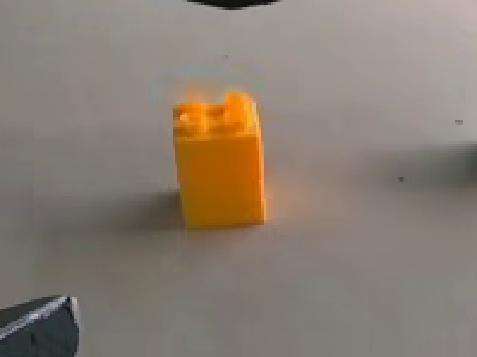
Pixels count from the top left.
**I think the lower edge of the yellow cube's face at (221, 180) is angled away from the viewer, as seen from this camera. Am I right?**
Yes

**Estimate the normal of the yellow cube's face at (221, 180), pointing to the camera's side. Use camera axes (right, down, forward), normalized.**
[0.03, 0.56, -0.83]

